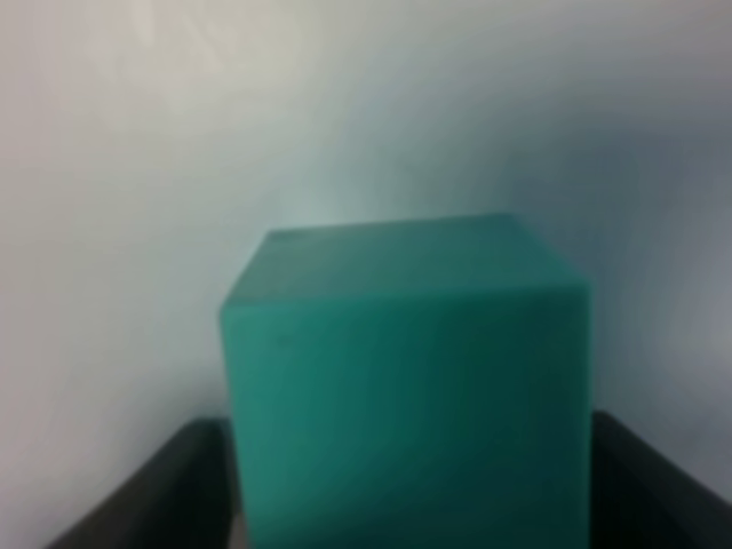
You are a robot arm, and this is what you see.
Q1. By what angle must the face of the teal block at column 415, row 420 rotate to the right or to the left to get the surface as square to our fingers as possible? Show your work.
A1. Normal (right, down, forward): (0.06, 0.28, -0.96)
Fingers: (-0.01, -0.38, 0.93)
Result: Turn it 3 degrees to the left

